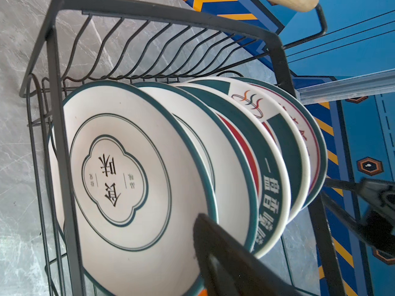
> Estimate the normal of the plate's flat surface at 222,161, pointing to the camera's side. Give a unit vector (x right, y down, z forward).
[-0.01, -0.13, -0.99]
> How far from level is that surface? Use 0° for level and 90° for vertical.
55 deg.
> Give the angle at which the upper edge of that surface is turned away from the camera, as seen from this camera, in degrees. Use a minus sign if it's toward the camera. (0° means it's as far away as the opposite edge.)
5
